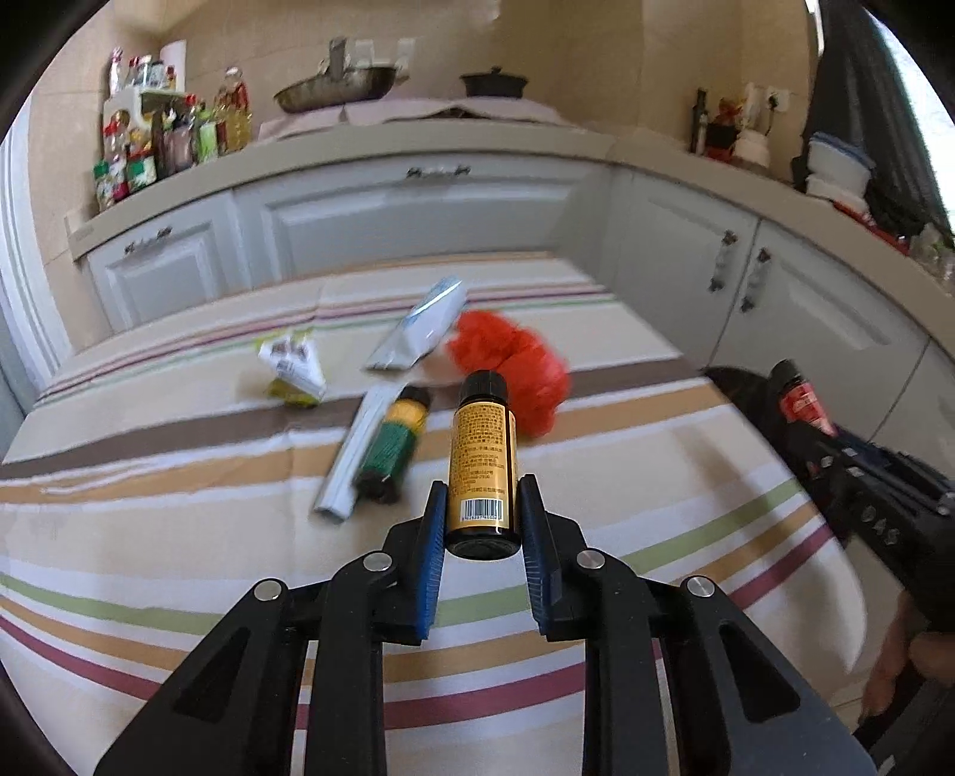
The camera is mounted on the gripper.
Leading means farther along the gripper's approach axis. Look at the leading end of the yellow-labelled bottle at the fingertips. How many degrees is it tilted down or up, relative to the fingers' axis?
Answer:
Up by 31 degrees
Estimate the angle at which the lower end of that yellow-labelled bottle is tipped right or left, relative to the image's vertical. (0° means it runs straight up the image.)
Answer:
Left by 1 degree
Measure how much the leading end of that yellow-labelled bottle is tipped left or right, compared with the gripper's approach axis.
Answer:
Right by 1 degree
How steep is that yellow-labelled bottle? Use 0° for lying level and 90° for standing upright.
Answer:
5 degrees
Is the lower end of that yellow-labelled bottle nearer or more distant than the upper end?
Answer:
Nearer
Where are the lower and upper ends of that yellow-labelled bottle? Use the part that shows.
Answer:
(480, 560) and (483, 369)
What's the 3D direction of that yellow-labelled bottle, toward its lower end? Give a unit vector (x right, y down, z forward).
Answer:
(-0.02, 0.70, -0.71)
